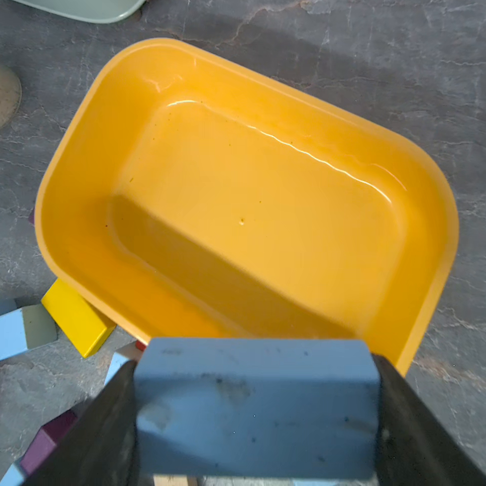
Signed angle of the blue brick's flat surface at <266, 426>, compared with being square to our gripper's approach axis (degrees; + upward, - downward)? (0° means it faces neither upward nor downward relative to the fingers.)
27
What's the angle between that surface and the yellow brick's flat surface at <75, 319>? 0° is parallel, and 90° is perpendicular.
15 deg
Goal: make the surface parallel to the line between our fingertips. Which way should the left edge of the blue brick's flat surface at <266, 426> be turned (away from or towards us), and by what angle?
0 deg
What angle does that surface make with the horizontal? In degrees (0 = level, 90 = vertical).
15 deg
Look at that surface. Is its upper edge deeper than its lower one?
no
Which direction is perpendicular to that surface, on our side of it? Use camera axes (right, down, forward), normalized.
(-0.04, 0.16, -0.99)
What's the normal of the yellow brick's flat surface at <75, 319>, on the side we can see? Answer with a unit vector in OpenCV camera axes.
(-0.26, 0.00, -0.97)
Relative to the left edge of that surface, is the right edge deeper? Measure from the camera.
no
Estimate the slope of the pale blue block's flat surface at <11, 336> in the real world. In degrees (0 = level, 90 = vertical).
0 deg
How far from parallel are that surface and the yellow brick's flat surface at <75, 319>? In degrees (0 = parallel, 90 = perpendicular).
1 deg
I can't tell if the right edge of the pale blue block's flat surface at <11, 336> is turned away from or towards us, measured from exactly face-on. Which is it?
towards
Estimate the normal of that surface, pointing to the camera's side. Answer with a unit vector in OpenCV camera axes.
(-0.24, -0.01, -0.97)
